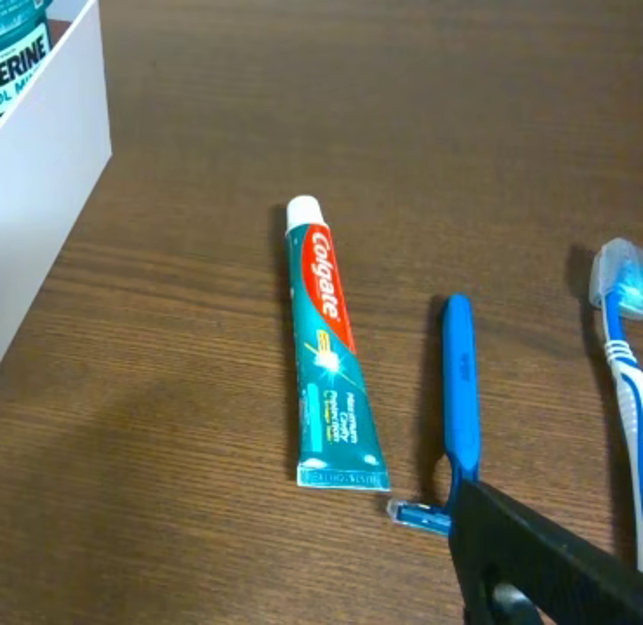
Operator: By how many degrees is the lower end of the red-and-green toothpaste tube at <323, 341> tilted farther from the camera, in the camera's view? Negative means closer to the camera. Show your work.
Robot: Ends: lower <345, 493>; upper <301, 196>
Axis, upper to lower (right, down, forward): [0.12, 0.85, -0.52]
Result: -30
